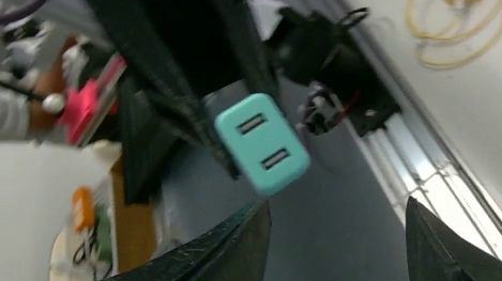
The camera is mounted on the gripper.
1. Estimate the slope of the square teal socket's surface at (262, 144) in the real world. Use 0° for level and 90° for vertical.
53 degrees
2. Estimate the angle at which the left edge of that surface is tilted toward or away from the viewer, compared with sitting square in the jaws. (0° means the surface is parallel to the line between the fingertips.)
toward by 13 degrees
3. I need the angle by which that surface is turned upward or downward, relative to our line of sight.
up by 11 degrees
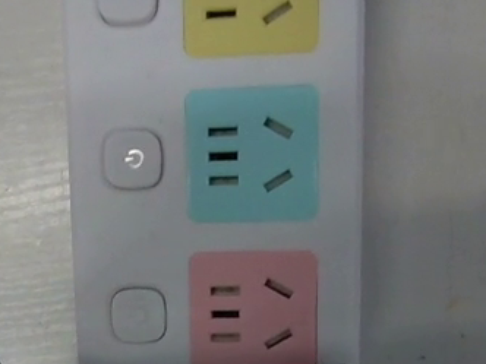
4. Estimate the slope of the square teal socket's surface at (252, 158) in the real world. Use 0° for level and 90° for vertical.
2 degrees
